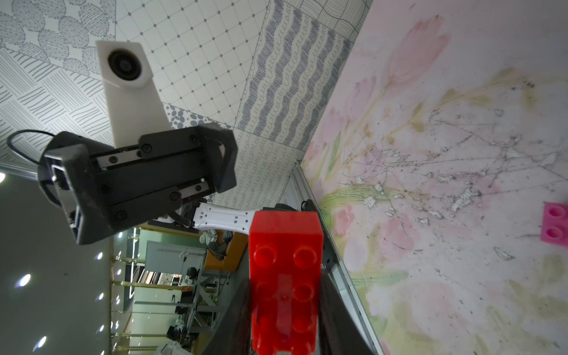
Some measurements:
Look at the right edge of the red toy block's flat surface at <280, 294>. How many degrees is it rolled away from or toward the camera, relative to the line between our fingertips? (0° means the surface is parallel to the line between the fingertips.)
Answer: 1 degree toward
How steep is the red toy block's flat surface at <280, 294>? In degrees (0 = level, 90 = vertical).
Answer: 71 degrees
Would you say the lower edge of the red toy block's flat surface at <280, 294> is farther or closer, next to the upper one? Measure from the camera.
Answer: Farther
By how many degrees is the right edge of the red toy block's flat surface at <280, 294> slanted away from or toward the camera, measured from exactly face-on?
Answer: 2 degrees toward
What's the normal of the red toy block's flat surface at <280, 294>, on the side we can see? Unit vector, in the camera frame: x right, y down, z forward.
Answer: (-0.02, 0.11, -0.99)
